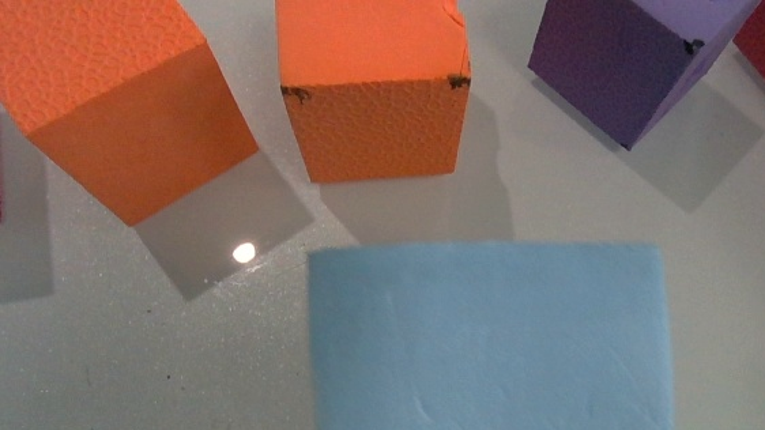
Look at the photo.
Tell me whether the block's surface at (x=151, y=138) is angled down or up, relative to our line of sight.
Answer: down
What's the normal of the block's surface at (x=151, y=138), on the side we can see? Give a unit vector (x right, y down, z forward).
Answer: x=0.58, y=0.73, z=-0.35
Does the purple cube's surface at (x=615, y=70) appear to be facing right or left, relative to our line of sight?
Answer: left
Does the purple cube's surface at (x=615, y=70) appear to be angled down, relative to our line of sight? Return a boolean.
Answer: true
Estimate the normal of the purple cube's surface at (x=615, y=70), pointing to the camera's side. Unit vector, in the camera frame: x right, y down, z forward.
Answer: x=-0.70, y=0.66, z=-0.27
